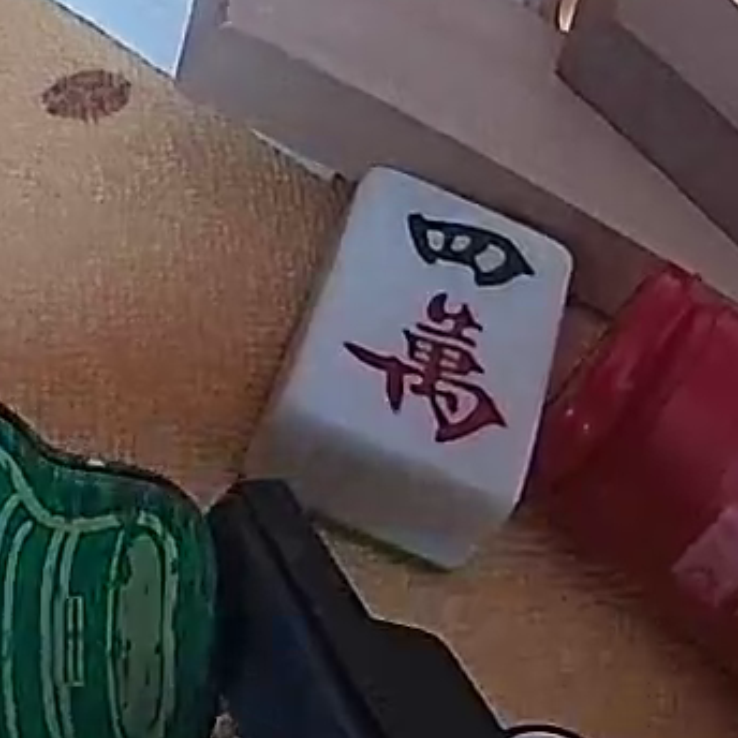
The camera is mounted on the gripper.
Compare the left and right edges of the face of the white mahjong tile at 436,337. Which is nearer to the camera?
the left edge
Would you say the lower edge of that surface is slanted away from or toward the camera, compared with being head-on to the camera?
toward the camera
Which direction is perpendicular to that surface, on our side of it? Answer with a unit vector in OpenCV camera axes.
x=0.34, y=-0.51, z=-0.79
